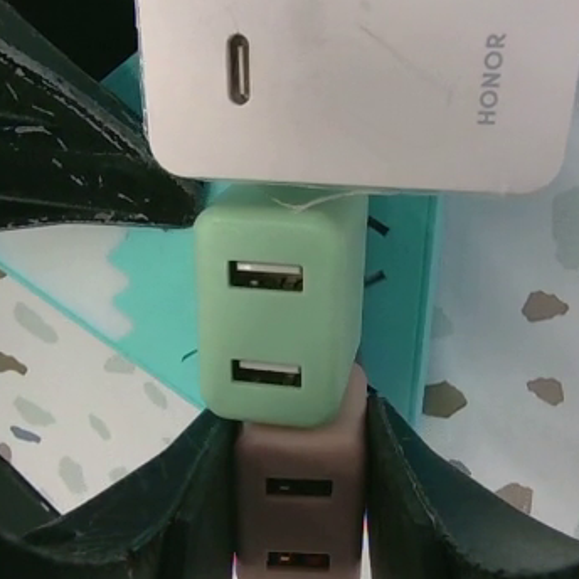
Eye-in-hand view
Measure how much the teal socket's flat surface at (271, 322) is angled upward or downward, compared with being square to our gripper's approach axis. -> Upward by 25°
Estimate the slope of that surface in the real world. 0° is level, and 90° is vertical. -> 14°
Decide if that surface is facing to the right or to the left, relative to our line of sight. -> To the left
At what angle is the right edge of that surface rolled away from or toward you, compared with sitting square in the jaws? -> Toward me by 8°
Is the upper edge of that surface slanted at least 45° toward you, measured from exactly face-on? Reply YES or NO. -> NO
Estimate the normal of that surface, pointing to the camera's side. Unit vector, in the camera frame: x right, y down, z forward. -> [-0.17, 0.36, -0.92]
